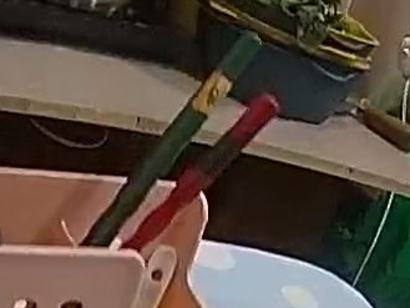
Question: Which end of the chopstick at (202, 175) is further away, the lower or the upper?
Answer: lower

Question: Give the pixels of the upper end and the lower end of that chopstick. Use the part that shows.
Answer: (275, 99) and (128, 252)

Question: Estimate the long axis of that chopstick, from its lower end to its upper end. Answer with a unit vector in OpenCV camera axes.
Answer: (0.68, -0.72, -0.13)

